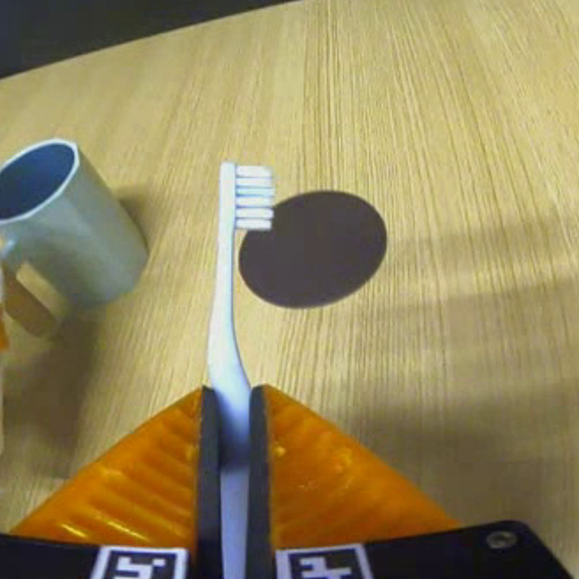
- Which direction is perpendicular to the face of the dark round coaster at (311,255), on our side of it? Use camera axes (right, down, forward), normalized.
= x=-0.26, y=-0.50, z=-0.82
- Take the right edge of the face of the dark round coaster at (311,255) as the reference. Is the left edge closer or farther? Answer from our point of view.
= Farther
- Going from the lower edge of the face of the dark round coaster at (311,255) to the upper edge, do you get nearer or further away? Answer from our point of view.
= Further away
